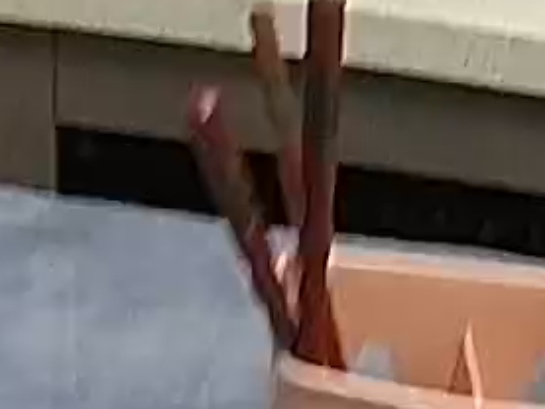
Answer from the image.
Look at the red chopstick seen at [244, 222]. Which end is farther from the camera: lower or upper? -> lower
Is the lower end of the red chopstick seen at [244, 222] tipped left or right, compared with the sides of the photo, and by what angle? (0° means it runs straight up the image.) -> 20 degrees right
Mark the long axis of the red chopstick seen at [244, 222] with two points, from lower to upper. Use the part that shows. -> [292, 352] and [197, 91]
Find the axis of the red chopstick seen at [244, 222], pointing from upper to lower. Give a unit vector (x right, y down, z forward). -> x=0.22, y=0.66, z=0.71
